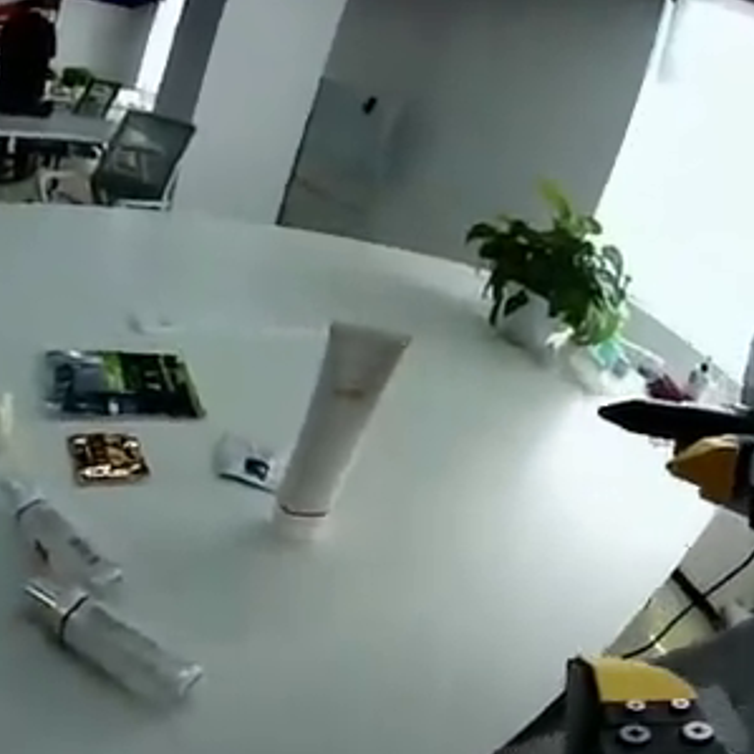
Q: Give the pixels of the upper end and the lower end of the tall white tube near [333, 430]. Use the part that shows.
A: [374, 323] and [291, 535]
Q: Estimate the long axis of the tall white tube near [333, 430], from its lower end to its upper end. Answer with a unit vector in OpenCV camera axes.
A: x=0.35, y=-0.86, z=-0.38
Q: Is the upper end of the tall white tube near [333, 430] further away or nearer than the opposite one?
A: Nearer
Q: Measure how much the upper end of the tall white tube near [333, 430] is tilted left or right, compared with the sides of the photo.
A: Right by 21°
